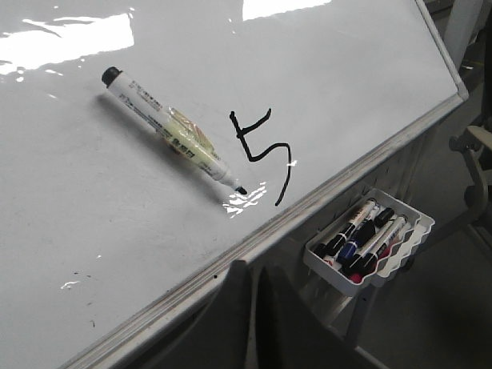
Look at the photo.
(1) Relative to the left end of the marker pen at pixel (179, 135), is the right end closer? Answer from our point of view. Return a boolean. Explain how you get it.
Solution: Ends: right (246, 193); left (105, 71)
Axis, left to right (right, down, forward): [0.70, 0.62, 0.36]
Result: False
